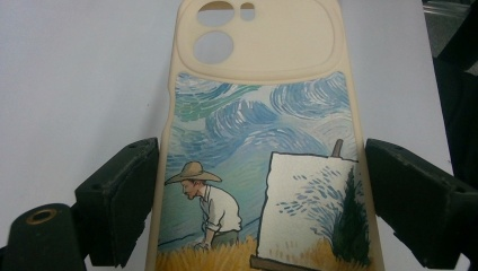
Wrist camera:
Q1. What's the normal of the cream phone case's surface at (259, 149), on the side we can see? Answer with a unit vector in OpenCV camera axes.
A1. (-0.01, -0.35, -0.94)

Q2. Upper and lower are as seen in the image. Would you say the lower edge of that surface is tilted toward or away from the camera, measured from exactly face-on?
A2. toward

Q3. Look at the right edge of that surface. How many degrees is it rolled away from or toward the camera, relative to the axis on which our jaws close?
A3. 0 degrees

